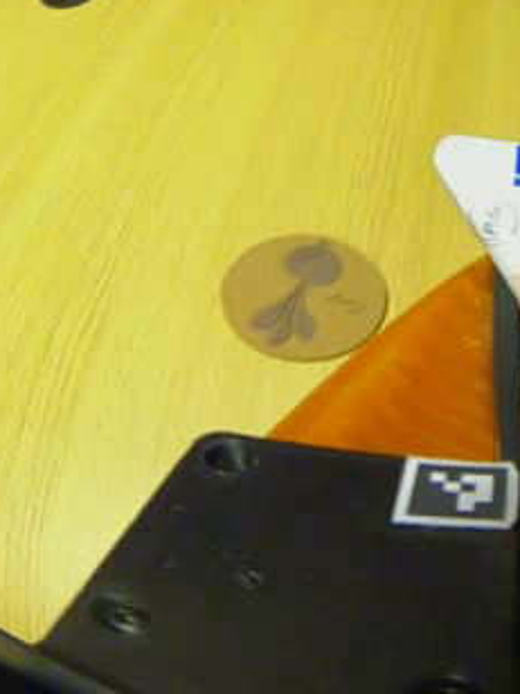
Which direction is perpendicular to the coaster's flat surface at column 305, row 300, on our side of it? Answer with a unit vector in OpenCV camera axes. (-0.20, -0.37, -0.91)
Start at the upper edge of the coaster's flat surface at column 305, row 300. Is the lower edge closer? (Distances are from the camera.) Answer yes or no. yes
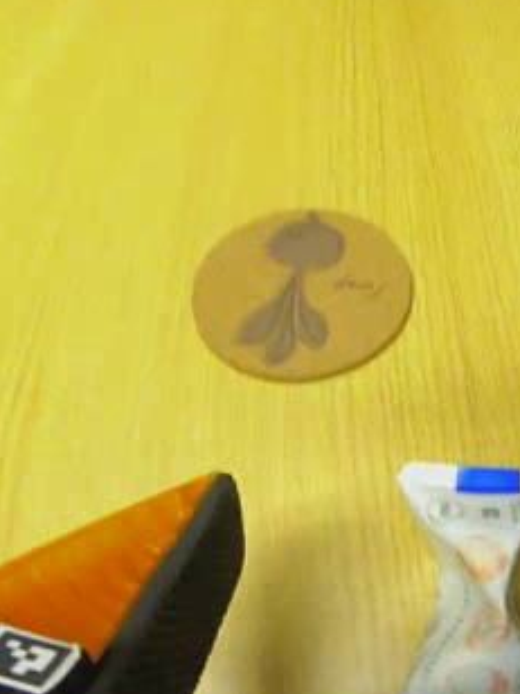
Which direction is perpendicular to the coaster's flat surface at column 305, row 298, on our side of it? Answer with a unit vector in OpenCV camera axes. (-0.18, -0.49, -0.85)
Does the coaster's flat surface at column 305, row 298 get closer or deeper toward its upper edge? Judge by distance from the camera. deeper
